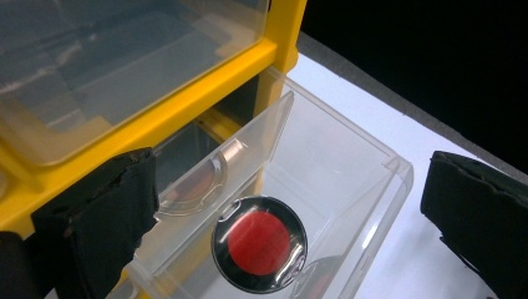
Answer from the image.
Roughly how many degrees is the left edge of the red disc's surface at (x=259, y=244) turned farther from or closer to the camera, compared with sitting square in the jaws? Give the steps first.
Normal (right, down, forward): [0.07, -0.57, -0.82]
Line between the fingertips: [1.00, 0.01, 0.00]
Result: closer by 4 degrees
